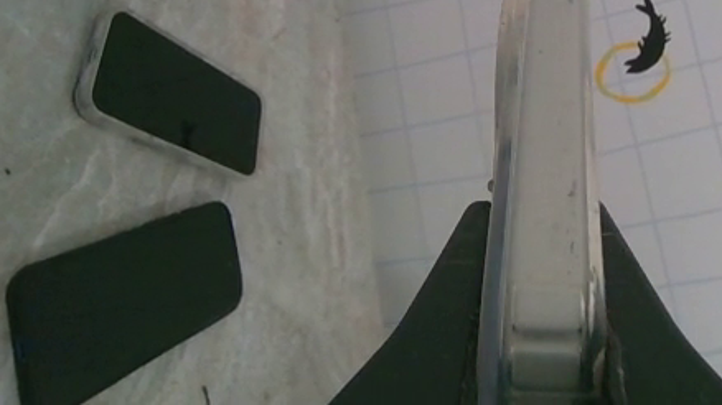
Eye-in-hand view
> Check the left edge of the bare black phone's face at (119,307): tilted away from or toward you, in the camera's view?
Toward
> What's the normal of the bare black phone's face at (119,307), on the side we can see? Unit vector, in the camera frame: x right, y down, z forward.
x=0.85, y=-0.16, z=-0.51
